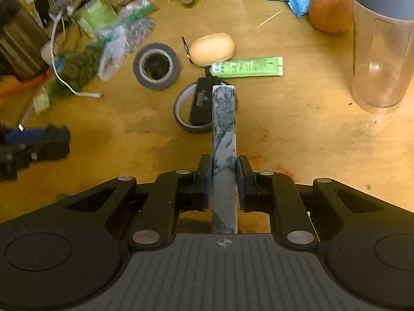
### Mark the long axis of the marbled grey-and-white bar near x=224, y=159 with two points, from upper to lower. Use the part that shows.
x=222, y=85 and x=226, y=233

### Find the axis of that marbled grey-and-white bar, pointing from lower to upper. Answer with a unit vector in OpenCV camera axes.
[0.01, -0.93, 0.36]

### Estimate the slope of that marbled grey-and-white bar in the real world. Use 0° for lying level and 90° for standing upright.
4°

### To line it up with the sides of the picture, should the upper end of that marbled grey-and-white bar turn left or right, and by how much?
turn it right by 1°

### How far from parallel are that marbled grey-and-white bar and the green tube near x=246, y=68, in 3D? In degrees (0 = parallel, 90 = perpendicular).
87°

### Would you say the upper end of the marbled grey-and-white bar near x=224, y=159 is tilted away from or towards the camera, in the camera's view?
away from the camera

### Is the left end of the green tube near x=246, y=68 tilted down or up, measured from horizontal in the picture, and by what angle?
down by 5°

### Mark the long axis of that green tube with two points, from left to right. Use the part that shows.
x=210, y=71 and x=283, y=65

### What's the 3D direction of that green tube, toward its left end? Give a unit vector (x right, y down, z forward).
[-0.97, 0.03, 0.26]

